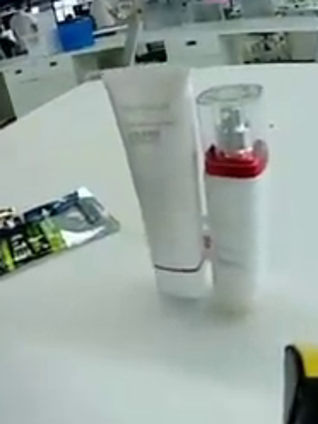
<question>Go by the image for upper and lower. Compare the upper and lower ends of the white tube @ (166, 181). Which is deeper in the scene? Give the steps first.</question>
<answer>Ends: lower (185, 299); upper (142, 63)
Axis, upper to lower (right, down, forward): [0.16, 0.87, 0.47]
Result: Lower</answer>
